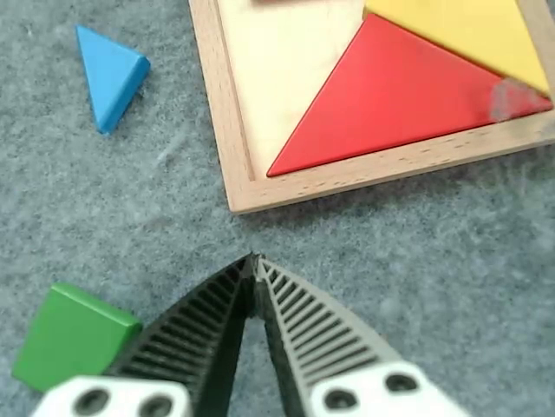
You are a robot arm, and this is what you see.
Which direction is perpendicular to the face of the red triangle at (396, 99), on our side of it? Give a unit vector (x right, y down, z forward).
[-0.16, -0.15, -0.98]
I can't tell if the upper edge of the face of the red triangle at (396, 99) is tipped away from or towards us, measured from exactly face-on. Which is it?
away
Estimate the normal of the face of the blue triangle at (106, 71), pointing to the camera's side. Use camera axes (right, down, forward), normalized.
[-0.12, -0.15, -0.98]
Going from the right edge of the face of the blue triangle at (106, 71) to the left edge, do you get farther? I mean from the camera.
yes
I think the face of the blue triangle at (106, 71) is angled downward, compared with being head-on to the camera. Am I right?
no
